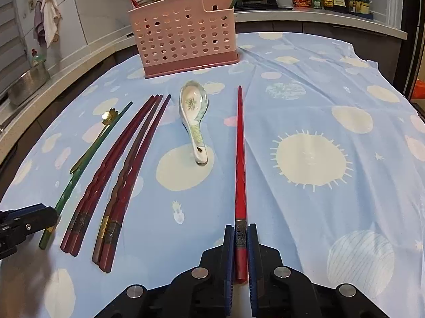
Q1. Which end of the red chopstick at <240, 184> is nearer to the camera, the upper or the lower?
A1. Lower

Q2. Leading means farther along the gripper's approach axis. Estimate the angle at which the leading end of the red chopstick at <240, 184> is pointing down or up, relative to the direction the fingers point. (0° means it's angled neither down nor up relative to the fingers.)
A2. 34 degrees up

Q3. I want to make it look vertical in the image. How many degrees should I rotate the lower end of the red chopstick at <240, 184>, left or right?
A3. 0 degrees

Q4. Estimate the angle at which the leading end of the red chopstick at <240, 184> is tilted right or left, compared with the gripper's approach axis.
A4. 1 degree left

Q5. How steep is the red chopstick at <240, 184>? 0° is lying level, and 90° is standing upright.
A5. 1 degree

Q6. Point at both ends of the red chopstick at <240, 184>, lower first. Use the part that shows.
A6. <241, 283> and <240, 85>

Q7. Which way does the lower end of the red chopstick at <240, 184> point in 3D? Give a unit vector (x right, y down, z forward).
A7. x=-0.09, y=0.69, z=-0.72

